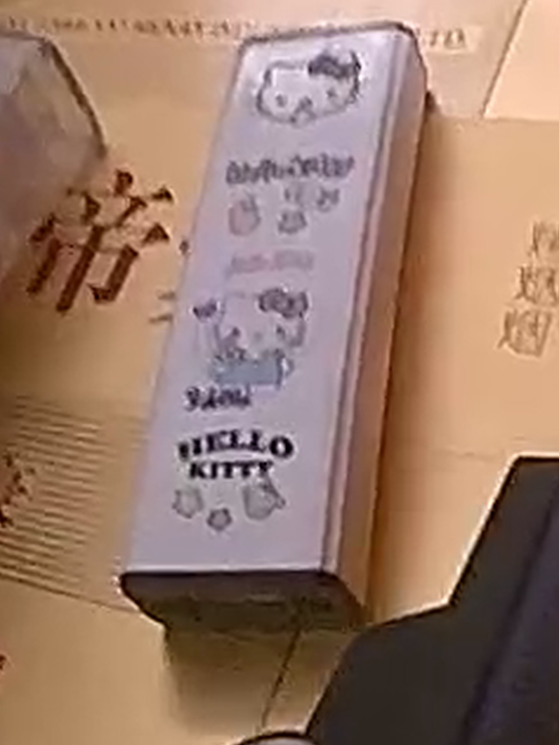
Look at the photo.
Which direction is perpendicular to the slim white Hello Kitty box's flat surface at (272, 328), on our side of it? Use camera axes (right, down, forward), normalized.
[-0.37, -0.54, -0.76]
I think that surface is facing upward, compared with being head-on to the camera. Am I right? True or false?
true
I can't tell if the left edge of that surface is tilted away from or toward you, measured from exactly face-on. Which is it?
away from me
